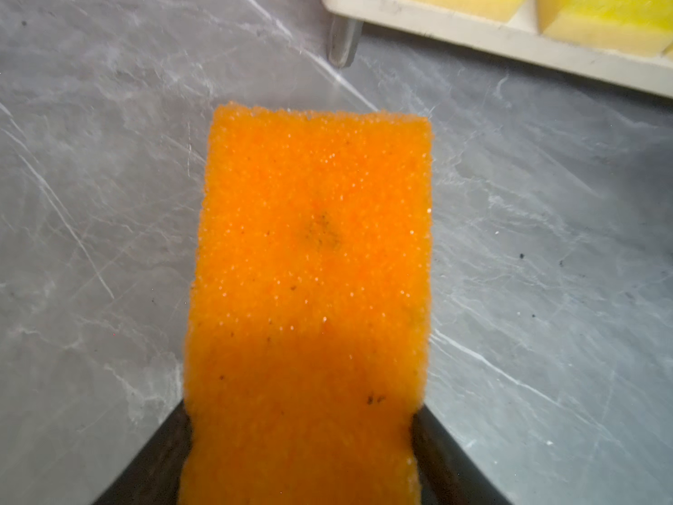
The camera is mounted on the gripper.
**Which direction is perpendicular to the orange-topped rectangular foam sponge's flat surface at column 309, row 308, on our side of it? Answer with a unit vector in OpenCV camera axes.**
x=0.13, y=-0.13, z=-0.98

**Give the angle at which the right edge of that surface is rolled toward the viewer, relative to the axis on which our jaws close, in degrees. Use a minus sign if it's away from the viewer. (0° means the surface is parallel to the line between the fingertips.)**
0

